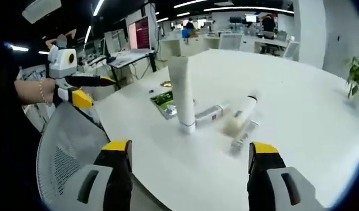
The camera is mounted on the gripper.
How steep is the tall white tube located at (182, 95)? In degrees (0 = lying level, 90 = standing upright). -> 89°
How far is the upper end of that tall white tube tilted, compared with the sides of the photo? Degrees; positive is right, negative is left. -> -10
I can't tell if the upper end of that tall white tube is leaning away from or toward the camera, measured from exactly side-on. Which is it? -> Toward the camera
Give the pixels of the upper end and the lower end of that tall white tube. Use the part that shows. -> (176, 57) and (189, 133)
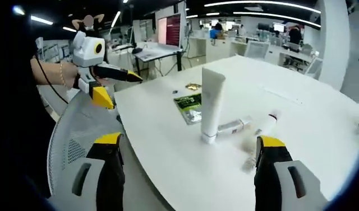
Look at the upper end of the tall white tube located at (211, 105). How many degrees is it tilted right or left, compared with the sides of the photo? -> 4° right
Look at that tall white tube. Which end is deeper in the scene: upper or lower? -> The lower end
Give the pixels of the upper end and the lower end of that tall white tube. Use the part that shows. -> (213, 67) and (207, 143)
